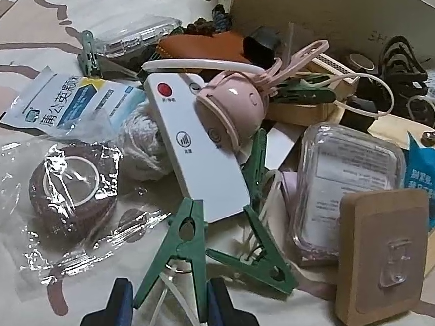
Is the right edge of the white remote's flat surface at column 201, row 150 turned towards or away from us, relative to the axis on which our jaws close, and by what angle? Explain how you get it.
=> Normal (right, down, forward): x=0.59, y=-0.35, z=-0.72
Line between the fingertips: x=0.98, y=0.02, z=0.18
Result: away by 26 degrees
